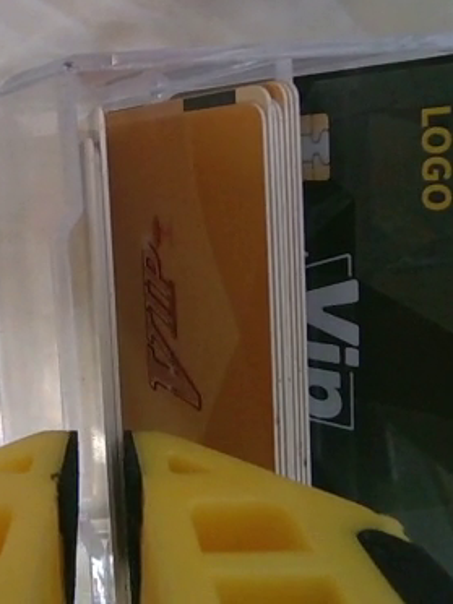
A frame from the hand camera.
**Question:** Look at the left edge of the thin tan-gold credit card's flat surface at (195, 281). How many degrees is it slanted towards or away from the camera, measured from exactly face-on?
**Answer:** Away by 43 degrees.

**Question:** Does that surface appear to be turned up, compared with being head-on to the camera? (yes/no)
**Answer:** No.

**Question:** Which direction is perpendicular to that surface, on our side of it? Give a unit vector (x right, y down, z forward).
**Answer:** x=-0.64, y=0.15, z=-0.76

